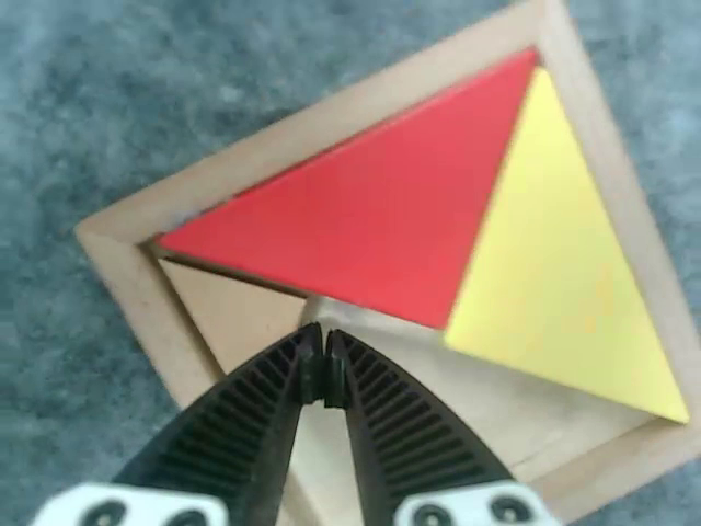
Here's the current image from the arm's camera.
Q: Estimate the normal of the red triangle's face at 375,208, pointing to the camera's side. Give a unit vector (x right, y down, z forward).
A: x=0.09, y=0.11, z=-0.99
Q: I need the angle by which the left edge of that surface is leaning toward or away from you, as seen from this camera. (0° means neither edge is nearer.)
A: Toward by 8 degrees.
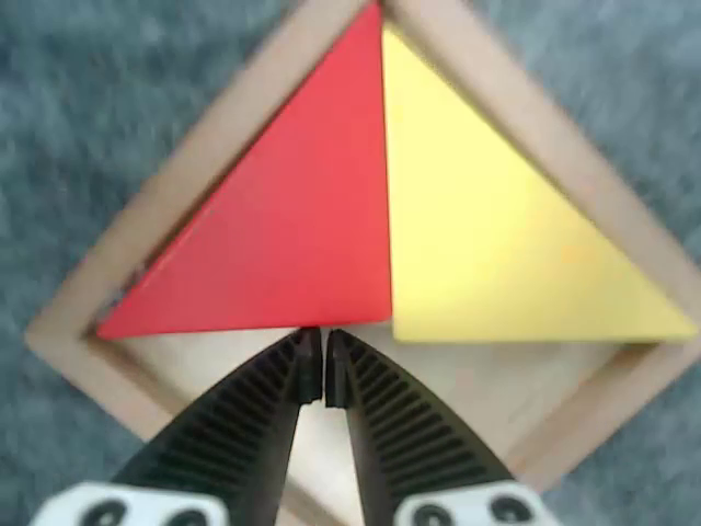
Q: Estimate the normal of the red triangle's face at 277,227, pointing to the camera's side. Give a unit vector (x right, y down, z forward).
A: x=0.00, y=0.19, z=-0.98
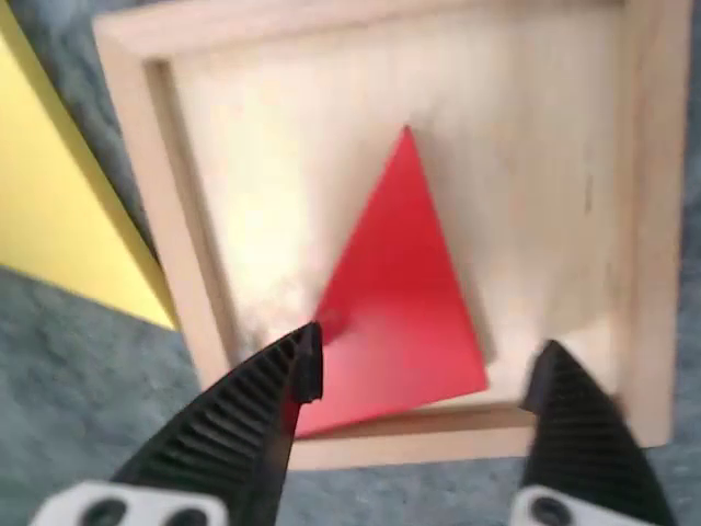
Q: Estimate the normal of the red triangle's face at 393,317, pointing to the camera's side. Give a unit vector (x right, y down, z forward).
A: x=-0.13, y=0.33, z=-0.94
